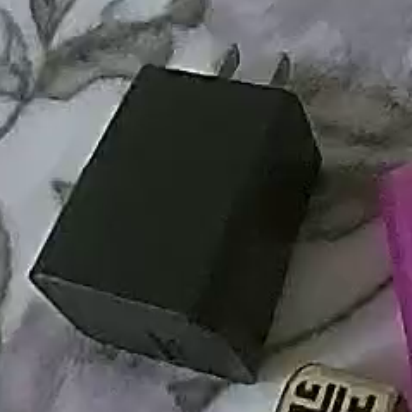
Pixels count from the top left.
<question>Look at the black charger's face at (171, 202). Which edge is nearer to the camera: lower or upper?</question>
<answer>the lower edge</answer>
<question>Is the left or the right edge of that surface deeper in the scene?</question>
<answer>the left edge</answer>
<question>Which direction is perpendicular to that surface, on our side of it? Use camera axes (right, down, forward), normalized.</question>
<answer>[-0.31, -0.53, -0.79]</answer>
